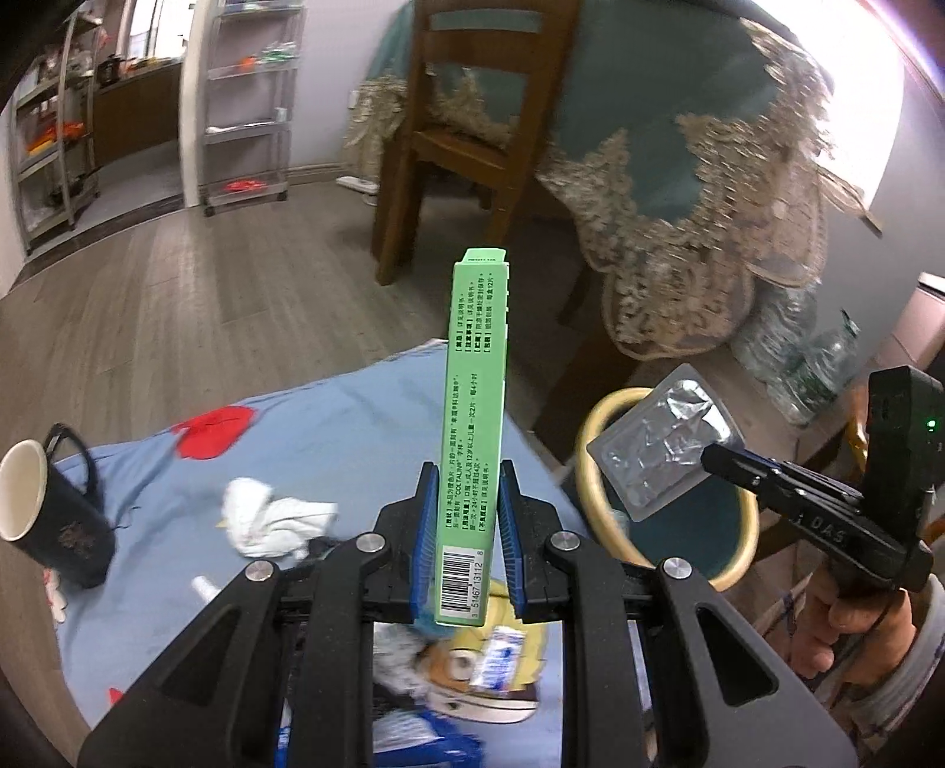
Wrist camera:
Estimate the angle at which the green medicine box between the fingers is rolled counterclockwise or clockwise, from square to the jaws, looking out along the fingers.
CW by 4°.
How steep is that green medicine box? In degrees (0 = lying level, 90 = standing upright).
39°.
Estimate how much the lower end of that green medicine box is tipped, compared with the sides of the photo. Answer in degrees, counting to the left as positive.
4
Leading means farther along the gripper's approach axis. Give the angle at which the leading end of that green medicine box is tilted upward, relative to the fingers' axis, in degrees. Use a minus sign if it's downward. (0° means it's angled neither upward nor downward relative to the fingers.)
72
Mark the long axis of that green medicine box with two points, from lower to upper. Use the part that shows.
456,625 and 485,247
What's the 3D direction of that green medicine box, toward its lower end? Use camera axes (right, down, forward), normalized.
[-0.07, 1.00, -0.06]
